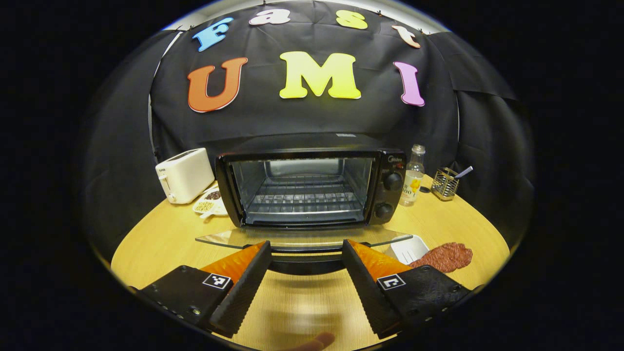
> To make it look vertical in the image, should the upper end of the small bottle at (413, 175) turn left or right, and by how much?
turn it left by 12°
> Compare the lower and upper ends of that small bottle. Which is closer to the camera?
the upper end
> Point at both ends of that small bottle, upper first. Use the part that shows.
(418, 144) and (405, 206)
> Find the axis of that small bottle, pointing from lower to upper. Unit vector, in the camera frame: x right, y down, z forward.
(0.05, -0.97, -0.25)
